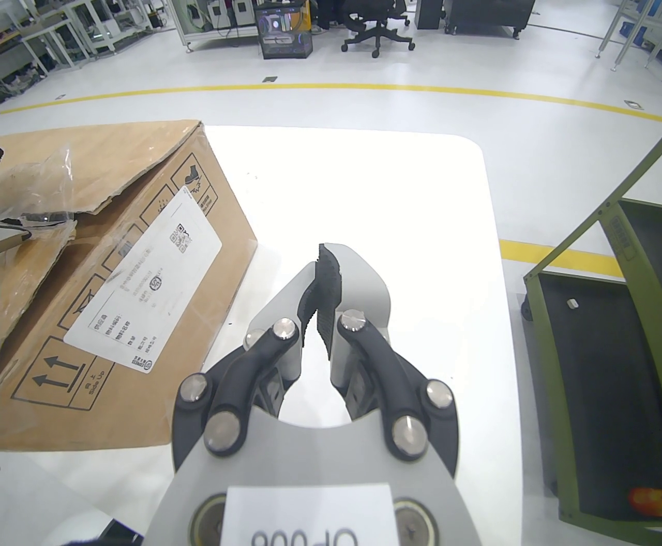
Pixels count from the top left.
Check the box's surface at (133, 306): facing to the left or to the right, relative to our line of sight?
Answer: right
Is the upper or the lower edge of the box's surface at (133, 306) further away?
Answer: lower
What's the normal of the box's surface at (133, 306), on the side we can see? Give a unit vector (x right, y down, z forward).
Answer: [0.98, 0.13, -0.16]
